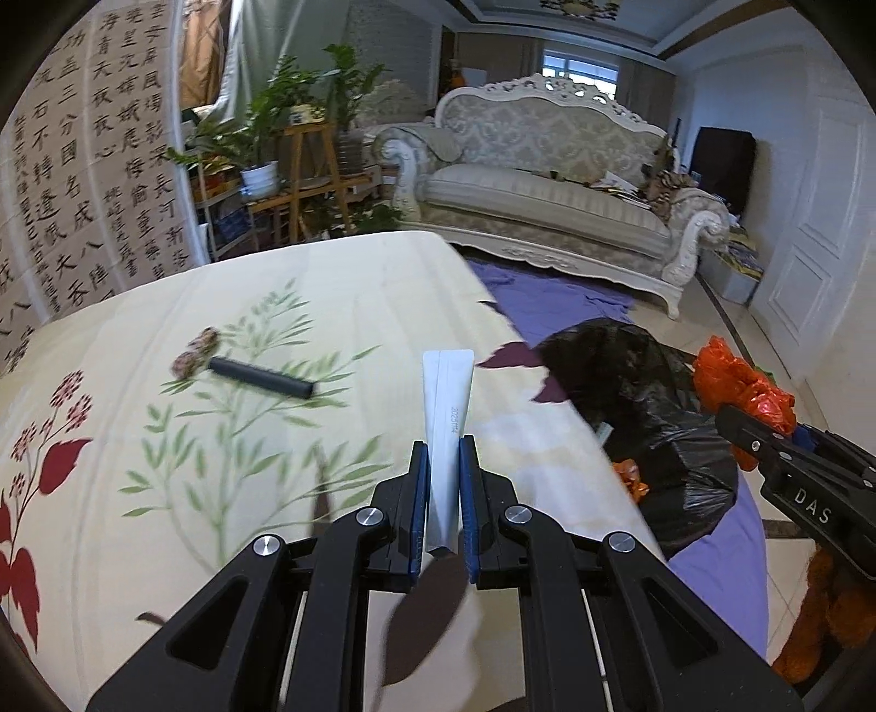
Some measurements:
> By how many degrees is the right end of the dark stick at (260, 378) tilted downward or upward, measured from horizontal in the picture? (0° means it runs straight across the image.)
17 deg downward
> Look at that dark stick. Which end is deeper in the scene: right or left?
the left end
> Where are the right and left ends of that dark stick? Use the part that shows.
(313, 393) and (208, 362)
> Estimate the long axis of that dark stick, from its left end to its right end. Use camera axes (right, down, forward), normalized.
x=0.97, y=0.19, z=-0.16
